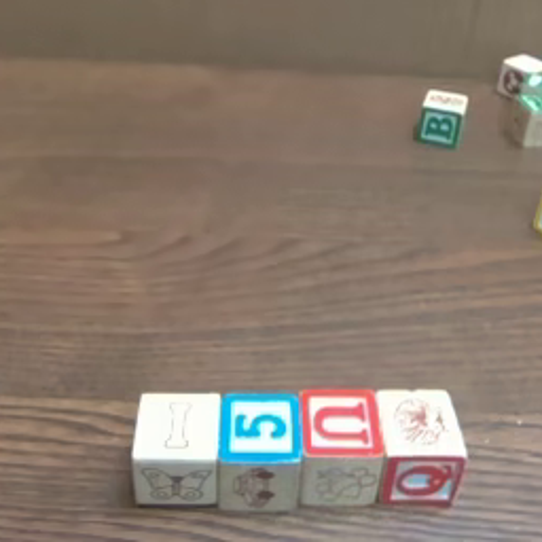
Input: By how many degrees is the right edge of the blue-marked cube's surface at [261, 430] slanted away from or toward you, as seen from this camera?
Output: 2° away from me
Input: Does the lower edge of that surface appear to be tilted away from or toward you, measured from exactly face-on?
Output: Toward me
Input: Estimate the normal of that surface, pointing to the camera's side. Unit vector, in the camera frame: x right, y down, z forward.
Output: (0.03, -0.77, -0.64)
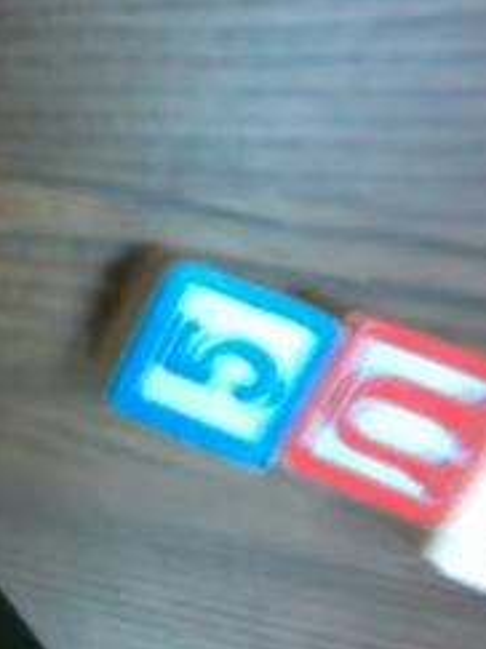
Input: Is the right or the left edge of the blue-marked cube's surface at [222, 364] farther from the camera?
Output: The right edge
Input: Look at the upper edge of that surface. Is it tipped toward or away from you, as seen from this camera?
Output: Toward me
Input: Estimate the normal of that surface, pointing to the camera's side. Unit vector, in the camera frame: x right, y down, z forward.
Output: (0.21, 0.18, -0.96)
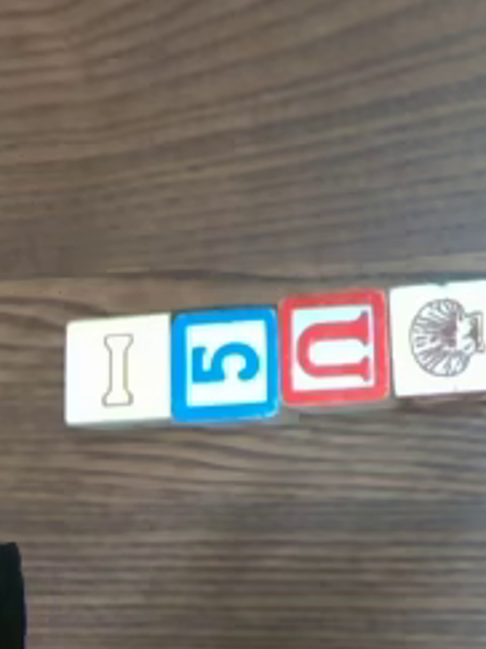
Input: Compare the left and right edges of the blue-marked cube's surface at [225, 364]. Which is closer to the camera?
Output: The right edge
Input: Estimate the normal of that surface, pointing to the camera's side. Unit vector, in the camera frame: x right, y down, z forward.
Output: (-0.28, -0.18, -0.94)
